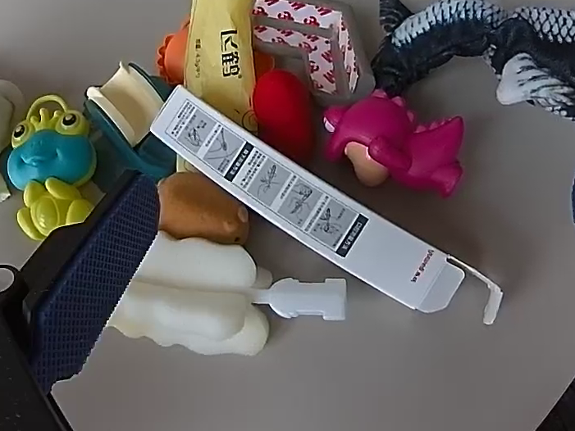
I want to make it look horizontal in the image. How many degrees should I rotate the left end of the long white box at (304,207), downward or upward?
Turn it down by 33 deg.
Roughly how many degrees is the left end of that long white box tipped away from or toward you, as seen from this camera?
Away by 14 deg.
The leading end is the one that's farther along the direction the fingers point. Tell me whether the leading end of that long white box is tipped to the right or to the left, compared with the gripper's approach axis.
Left.
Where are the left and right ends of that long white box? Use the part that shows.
(161,106) and (455,296)
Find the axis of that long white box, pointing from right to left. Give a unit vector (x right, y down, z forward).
[-0.81, -0.55, 0.23]
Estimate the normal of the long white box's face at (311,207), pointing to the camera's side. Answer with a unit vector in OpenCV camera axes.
[-0.27, 0.00, -0.96]
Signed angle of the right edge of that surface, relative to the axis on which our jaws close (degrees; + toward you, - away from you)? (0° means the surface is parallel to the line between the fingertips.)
8
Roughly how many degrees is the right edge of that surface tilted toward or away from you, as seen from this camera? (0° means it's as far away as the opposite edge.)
Toward by 13 deg.
